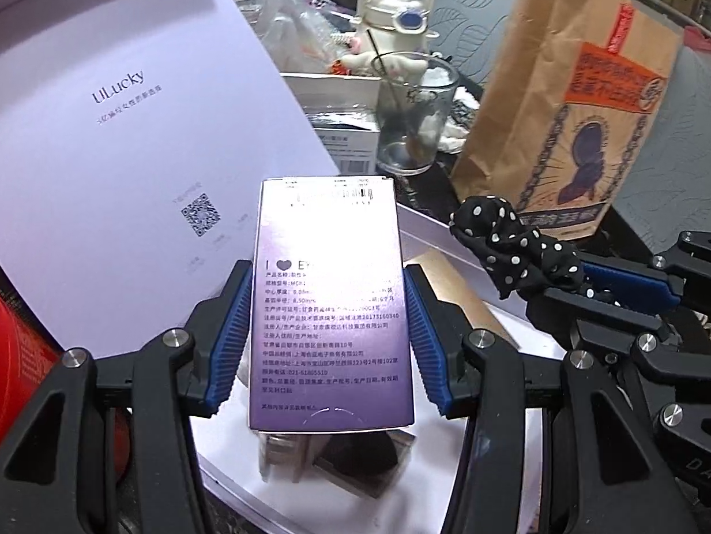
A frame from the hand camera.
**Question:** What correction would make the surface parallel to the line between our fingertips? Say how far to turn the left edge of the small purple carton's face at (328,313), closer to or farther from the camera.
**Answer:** turn it 1° farther from the camera

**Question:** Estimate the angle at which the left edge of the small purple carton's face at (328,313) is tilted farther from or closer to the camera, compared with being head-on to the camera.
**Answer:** 2° closer

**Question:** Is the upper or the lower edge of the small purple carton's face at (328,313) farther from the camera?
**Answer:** upper

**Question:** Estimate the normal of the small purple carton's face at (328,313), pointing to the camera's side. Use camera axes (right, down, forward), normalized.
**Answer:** [0.11, -0.32, -0.94]

